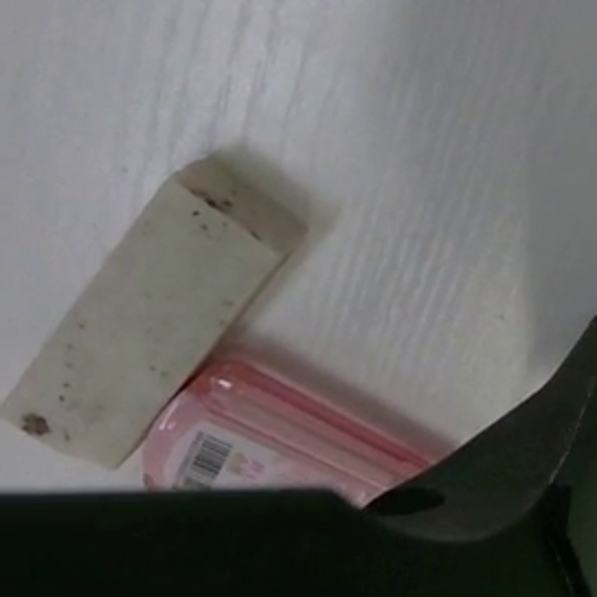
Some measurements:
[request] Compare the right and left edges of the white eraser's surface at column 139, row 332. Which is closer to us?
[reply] Right
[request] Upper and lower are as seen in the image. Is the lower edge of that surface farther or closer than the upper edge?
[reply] Farther
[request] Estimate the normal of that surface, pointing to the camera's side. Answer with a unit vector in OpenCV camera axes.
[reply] (-0.32, 0.34, -0.88)
